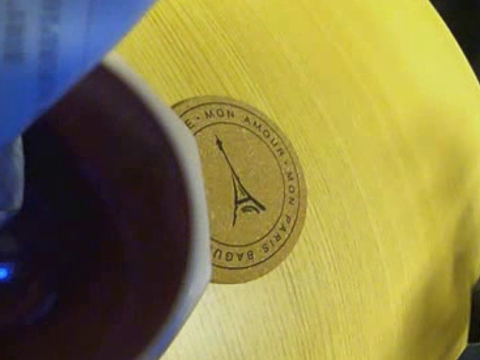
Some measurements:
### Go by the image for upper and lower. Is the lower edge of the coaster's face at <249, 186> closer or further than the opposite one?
closer

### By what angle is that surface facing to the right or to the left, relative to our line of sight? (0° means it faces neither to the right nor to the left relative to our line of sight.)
right by 40°

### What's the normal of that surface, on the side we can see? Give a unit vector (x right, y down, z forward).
[0.61, -0.21, -0.76]

